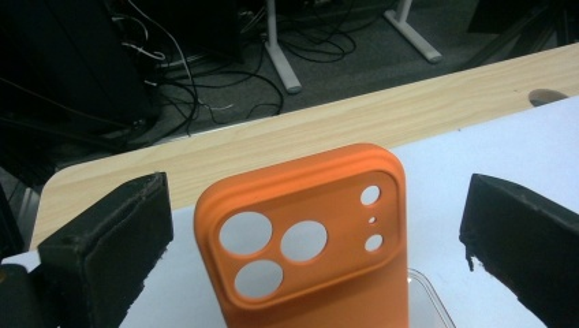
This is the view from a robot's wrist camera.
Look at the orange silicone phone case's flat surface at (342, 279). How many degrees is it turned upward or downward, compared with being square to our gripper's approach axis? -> Down by 4 deg
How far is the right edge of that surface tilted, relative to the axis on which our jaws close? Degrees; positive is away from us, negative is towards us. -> 15
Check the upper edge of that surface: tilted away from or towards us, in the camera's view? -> Towards
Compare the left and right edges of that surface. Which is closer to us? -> Left
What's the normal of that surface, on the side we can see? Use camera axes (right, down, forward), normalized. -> (0.25, 0.35, -0.90)
